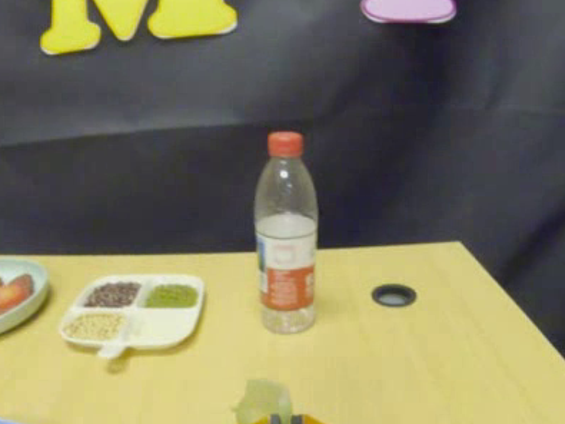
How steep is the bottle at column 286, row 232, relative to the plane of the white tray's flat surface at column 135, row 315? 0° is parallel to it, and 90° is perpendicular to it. 83°.
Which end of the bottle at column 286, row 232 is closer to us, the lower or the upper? The upper end.
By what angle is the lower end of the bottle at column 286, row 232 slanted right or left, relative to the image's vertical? 1° right.
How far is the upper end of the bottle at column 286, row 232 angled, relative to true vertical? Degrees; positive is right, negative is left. 1
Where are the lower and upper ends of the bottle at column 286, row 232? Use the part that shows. column 289, row 333 and column 284, row 132
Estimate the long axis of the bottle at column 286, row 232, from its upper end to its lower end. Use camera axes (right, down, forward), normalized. [0.02, 0.97, 0.24]
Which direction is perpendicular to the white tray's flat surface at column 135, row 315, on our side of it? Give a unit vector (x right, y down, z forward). [-0.03, -0.93, -0.36]
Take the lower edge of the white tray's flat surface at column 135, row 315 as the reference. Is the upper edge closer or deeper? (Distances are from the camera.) Deeper.
